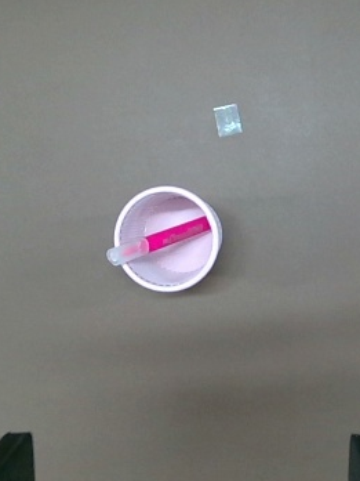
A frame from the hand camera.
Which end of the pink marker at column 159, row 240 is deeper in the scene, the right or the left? Right
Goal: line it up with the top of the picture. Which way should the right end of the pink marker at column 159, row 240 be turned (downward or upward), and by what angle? Turn it 20° down
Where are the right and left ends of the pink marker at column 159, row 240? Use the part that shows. column 209, row 222 and column 108, row 259
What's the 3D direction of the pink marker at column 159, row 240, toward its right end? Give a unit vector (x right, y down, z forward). (0.68, -0.26, 0.68)
